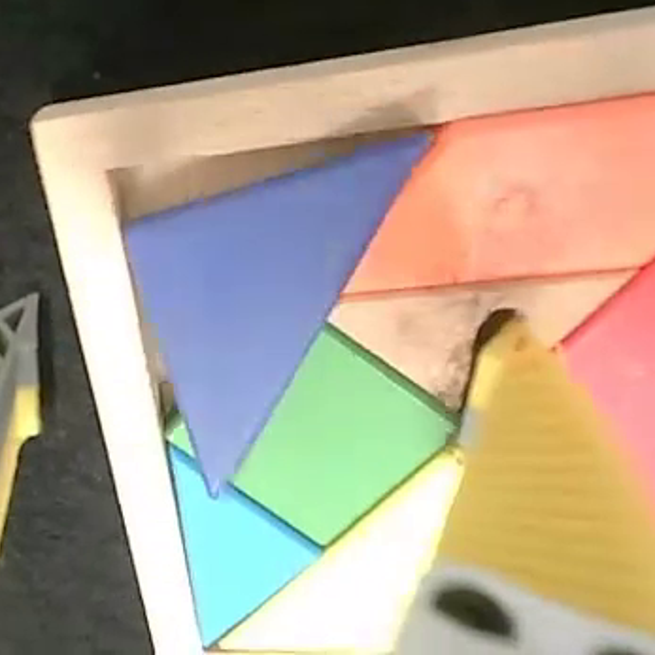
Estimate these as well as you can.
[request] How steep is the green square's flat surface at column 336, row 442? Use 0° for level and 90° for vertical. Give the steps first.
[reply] Normal (right, down, forward): [0.08, 0.53, -0.85]
Up: [0.08, 0.52, -0.85]
Result: 0 degrees
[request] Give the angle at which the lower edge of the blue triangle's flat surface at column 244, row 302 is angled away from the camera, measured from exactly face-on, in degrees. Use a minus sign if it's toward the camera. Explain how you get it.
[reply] Normal (right, down, forward): [0.14, 0.56, -0.82]
Result: 33
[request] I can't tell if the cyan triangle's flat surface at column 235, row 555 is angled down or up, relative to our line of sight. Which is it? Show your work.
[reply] Normal (right, down, forward): [0.06, 0.54, -0.84]
Result: down
